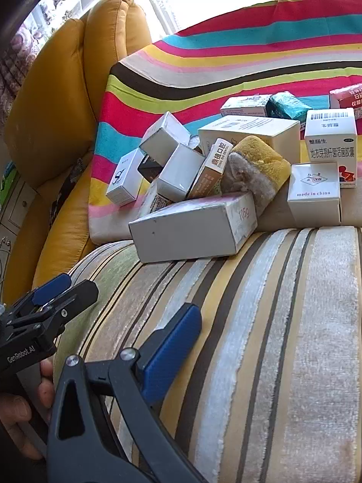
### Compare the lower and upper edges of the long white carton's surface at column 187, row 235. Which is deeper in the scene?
Lower

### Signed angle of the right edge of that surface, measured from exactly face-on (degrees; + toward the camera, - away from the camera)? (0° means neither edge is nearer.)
32

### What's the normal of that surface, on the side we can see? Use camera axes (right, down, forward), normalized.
(-0.52, 0.31, -0.80)

